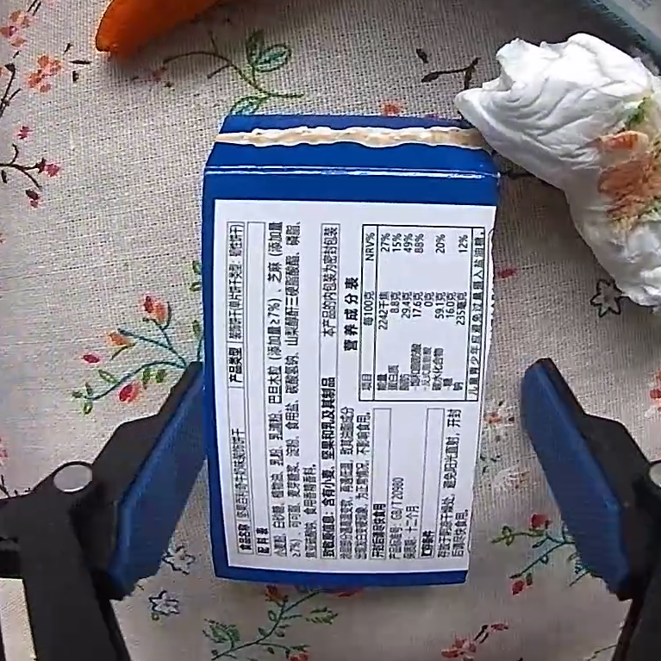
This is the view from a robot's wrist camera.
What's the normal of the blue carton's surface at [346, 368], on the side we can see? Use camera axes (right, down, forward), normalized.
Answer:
x=-0.03, y=0.17, z=-0.98
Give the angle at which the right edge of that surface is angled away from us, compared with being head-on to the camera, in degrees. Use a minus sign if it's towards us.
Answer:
0
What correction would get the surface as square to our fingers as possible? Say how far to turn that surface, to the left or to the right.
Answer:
Turn it left by 2°
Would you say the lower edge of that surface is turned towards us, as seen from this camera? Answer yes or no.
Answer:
No
